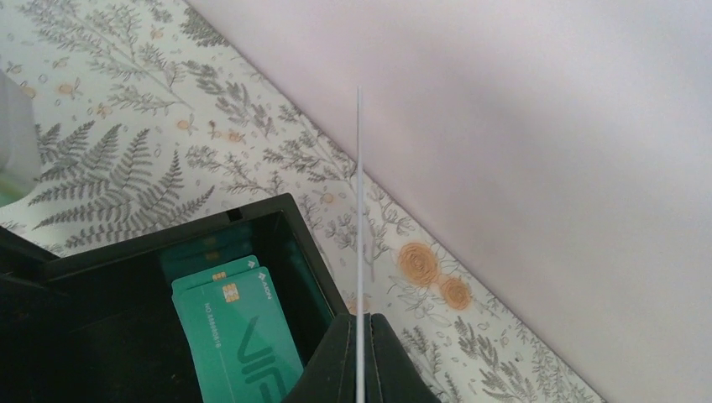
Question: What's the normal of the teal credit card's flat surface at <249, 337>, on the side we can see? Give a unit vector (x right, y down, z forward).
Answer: [0.27, -0.45, -0.85]

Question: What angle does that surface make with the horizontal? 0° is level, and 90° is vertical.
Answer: 3 degrees.

